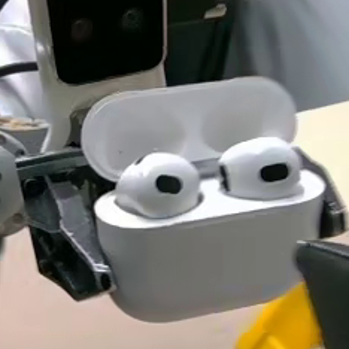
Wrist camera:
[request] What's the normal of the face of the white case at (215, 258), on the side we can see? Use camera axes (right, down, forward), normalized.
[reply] x=0.28, y=0.36, z=-0.89
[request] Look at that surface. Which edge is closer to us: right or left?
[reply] The left edge
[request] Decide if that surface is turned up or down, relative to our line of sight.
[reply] Down
